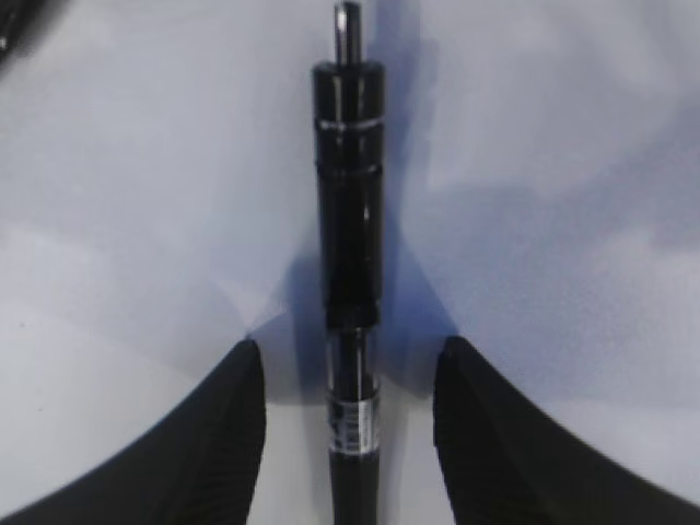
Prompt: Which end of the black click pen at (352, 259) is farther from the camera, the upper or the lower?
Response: the lower end

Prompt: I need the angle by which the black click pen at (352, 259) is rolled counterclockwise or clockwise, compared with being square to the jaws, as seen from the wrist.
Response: counterclockwise by 1 degree

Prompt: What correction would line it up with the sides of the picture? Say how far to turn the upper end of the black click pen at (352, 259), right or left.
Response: turn it right by 1 degree

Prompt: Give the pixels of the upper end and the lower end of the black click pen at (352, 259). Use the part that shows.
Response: (349, 2) and (355, 524)

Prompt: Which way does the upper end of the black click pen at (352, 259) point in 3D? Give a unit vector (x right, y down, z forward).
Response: x=-0.01, y=-0.87, z=-0.48

